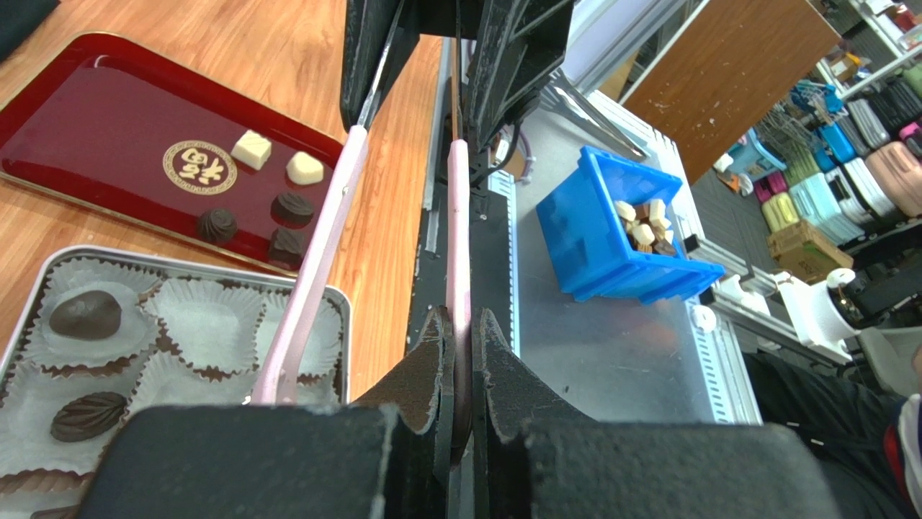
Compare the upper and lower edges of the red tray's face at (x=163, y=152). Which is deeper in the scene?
the upper edge
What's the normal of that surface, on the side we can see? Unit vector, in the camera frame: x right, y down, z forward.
[0.53, -0.46, -0.71]
